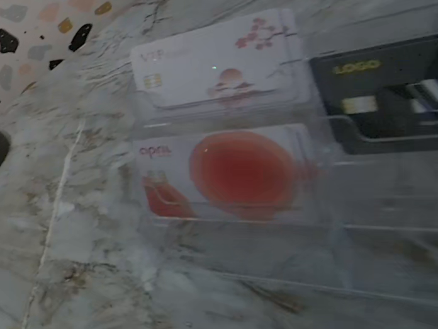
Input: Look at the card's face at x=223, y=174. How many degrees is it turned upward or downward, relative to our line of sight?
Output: 20° downward.
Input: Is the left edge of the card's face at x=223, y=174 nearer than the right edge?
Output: No.
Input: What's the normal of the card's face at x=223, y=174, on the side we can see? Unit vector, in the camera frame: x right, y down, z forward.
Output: x=-0.32, y=0.32, z=-0.89
